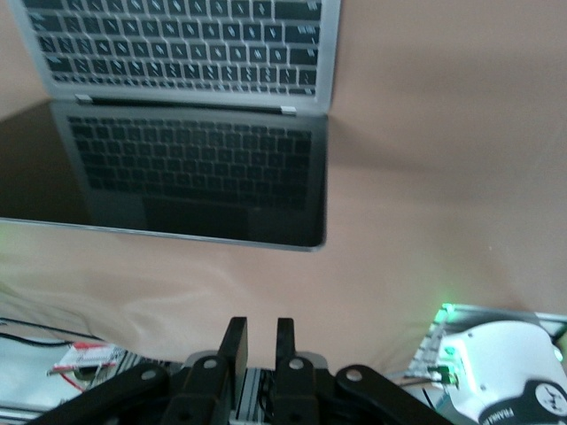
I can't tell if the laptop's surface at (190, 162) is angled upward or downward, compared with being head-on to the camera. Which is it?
Up.
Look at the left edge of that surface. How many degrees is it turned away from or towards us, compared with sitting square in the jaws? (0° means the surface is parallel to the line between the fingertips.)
2 degrees towards.
